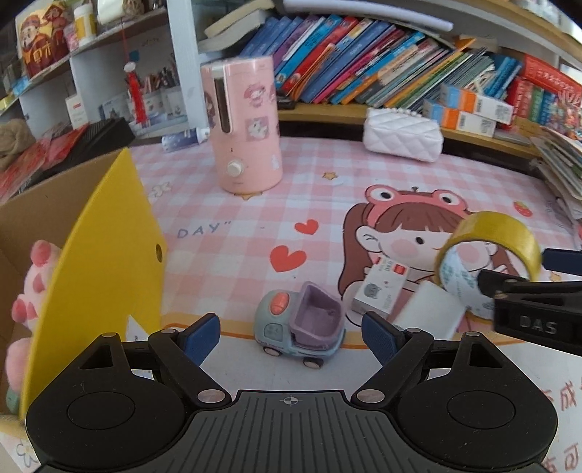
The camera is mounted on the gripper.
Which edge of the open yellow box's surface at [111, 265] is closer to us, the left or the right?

Left

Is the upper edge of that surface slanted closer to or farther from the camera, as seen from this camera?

Farther

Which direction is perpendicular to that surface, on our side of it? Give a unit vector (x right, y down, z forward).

[0.98, -0.18, 0.12]

